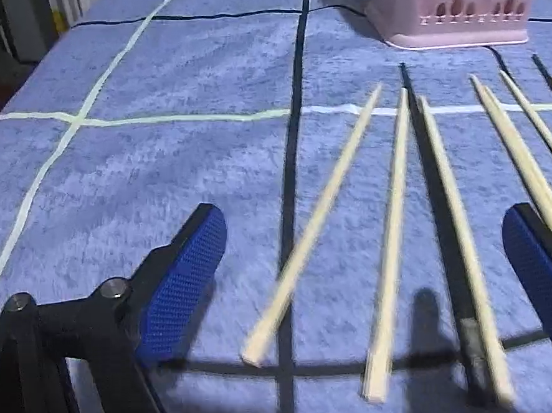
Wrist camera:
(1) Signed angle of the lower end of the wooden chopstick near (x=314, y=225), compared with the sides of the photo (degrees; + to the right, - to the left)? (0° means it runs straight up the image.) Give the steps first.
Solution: Ends: lower (x=249, y=364); upper (x=380, y=83)
Result: -25
